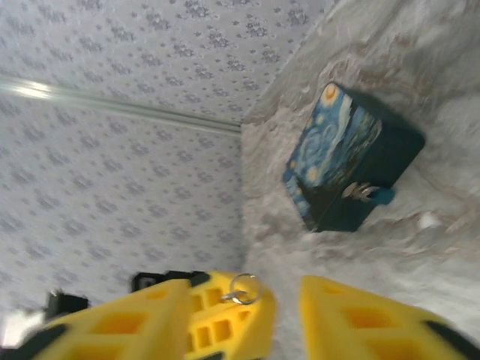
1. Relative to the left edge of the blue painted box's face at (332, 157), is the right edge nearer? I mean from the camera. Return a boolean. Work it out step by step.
Normal (right, down, forward): (-0.92, -0.11, -0.37)
Result: True
